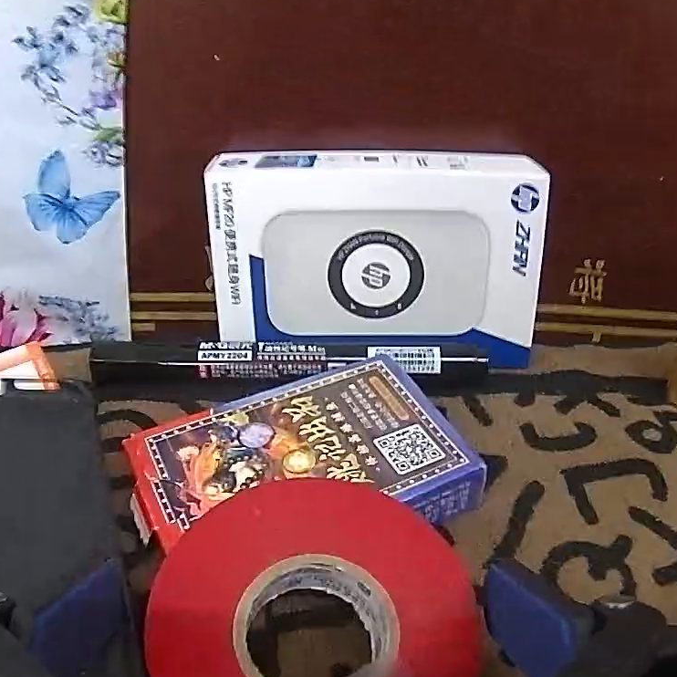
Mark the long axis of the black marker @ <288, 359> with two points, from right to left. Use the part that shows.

<487, 360> and <89, 361>

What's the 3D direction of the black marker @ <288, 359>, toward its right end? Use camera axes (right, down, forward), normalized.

[1.00, 0.00, -0.02]

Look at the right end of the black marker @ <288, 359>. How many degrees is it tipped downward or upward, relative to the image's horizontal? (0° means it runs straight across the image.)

0 degrees

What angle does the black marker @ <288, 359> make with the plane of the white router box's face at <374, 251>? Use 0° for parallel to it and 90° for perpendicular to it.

1 degree

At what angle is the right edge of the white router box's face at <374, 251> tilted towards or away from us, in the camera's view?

3 degrees away

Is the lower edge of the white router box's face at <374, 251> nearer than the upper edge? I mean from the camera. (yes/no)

no

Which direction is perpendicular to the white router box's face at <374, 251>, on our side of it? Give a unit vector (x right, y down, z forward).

[0.00, 0.39, -0.92]

